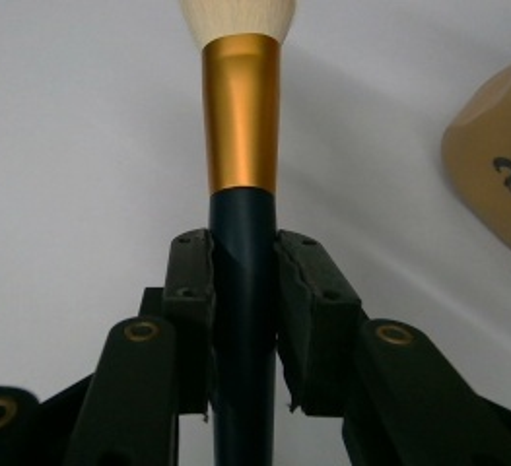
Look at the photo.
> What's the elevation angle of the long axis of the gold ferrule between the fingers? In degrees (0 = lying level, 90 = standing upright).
20°
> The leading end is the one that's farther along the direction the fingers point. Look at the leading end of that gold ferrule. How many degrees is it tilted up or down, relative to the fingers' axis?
72° up
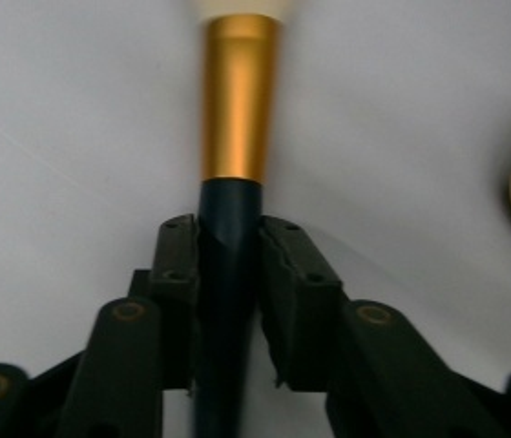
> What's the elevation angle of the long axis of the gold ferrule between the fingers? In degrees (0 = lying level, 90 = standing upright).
8°
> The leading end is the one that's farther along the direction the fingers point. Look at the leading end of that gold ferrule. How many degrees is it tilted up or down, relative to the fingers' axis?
71° up
